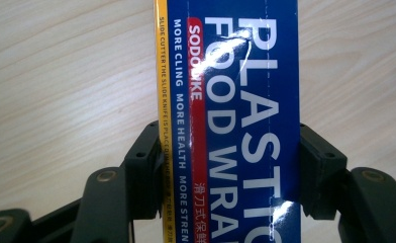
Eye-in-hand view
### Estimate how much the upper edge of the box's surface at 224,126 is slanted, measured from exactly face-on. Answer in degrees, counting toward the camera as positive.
4

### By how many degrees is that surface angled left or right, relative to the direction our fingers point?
4 deg right

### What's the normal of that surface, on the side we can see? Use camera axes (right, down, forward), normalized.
x=0.04, y=0.05, z=-1.00

